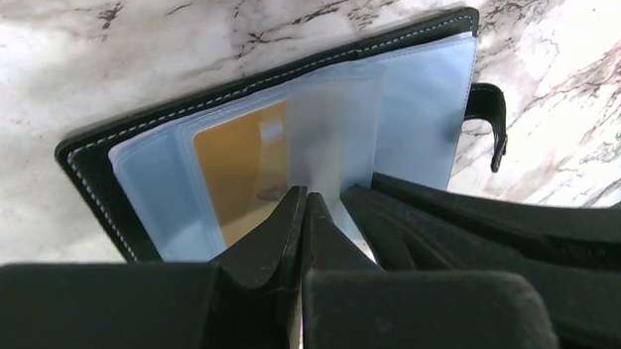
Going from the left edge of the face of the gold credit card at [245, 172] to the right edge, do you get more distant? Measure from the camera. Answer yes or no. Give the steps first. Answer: Normal (right, down, forward): [0.40, 0.55, -0.73]
Result: yes
